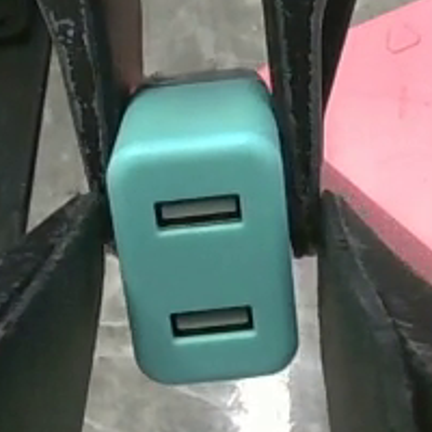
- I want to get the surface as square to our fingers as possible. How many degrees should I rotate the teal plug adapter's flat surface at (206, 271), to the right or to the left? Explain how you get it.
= Normal (right, down, forward): [-0.04, 0.40, -0.92]
Fingers: [0.02, -0.84, 0.54]
Result: 0 degrees
